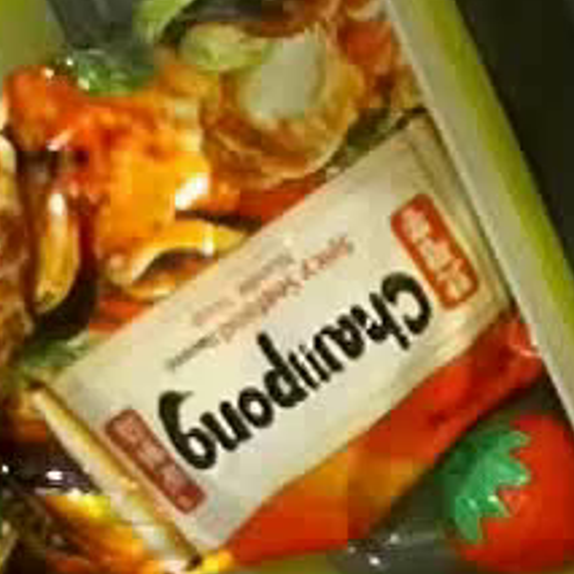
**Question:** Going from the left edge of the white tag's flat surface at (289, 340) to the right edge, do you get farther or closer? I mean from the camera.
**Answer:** Farther.

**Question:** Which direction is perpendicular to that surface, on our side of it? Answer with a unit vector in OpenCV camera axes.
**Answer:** [0.31, -0.11, -0.94]

